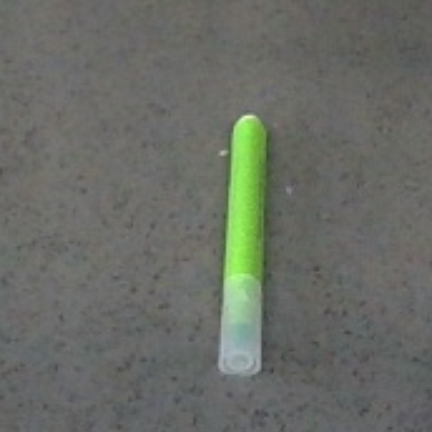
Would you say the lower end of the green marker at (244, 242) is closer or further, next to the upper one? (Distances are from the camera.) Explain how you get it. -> Ends: lower (238, 375); upper (250, 116)
Axis, upper to lower (right, down, forward): (-0.06, 0.73, -0.68)
Result: closer
